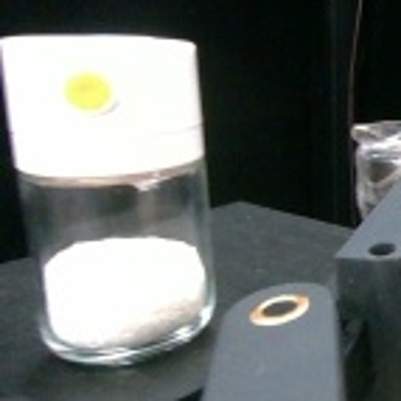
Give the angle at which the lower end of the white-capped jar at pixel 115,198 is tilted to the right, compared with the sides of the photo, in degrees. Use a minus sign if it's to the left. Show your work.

Ends: lower 126,363; upper 105,34
Result: 4

